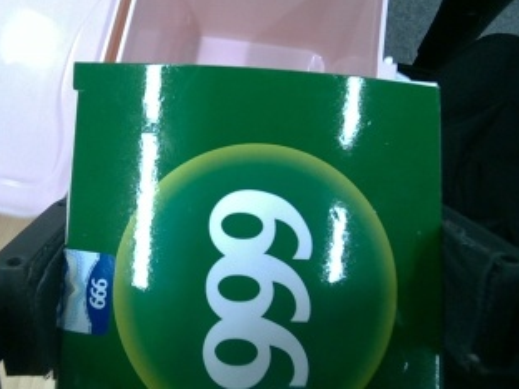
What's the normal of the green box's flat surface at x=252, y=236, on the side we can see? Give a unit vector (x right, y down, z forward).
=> (0.14, -0.03, -0.99)
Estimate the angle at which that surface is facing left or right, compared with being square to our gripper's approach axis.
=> 1 degree left
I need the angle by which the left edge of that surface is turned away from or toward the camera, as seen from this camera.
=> 7 degrees toward the camera
